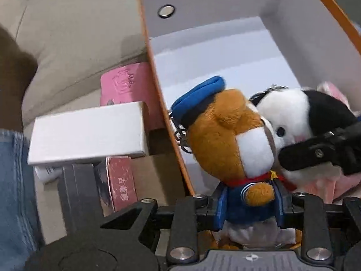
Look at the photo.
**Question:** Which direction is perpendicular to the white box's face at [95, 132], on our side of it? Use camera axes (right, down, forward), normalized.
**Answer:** x=-0.15, y=-0.36, z=-0.92

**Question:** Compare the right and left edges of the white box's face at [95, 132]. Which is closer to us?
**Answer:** The right edge.

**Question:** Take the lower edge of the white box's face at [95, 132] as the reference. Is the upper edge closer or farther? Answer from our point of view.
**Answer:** Farther.

